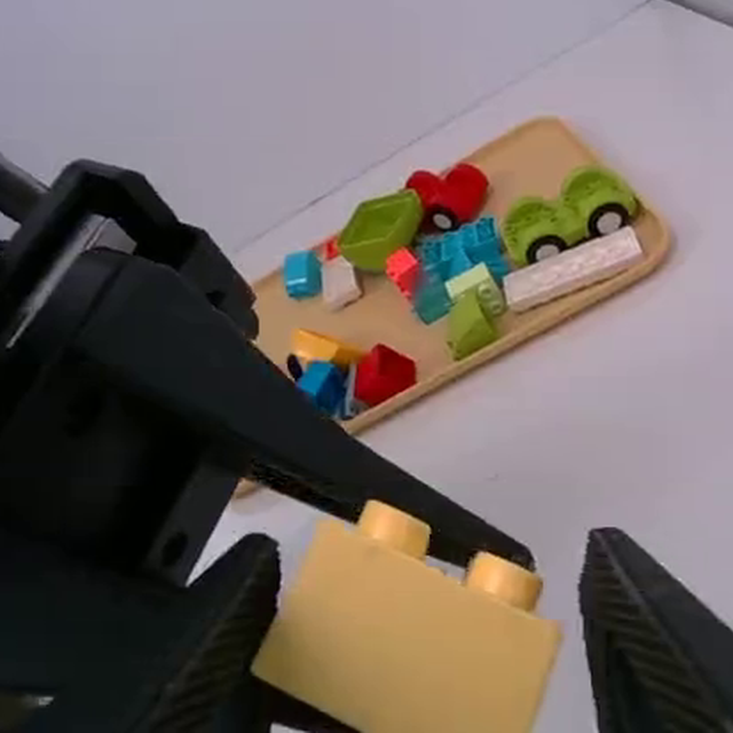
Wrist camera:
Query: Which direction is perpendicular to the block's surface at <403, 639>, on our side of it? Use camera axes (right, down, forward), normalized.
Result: x=-0.12, y=-0.26, z=-0.96
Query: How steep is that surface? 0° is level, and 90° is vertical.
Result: 39 degrees
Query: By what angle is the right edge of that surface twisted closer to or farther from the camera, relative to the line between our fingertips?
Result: Closer by 1 degree
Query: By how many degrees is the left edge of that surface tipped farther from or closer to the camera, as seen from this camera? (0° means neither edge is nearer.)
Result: Farther by 4 degrees
